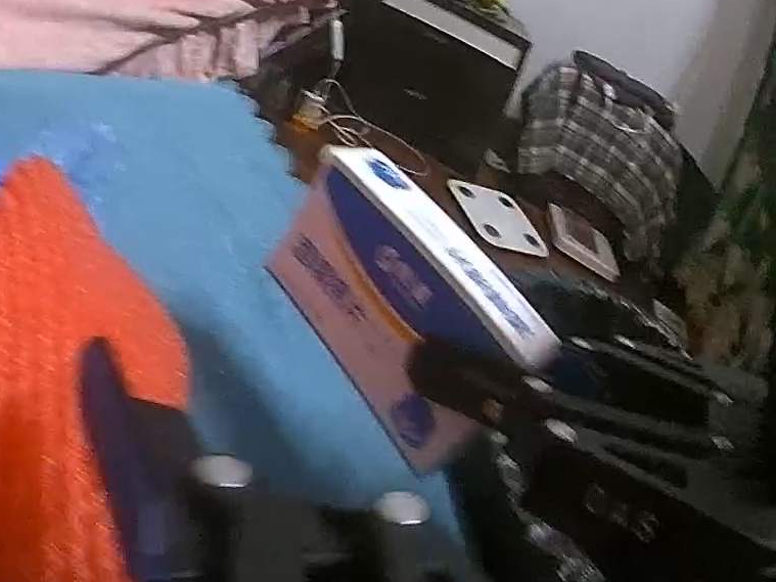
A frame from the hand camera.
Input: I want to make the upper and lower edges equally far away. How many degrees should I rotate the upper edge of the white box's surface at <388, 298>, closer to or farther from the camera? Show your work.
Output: Normal (right, down, forward): (-0.51, 0.10, -0.85)
Result: turn it 7° farther from the camera
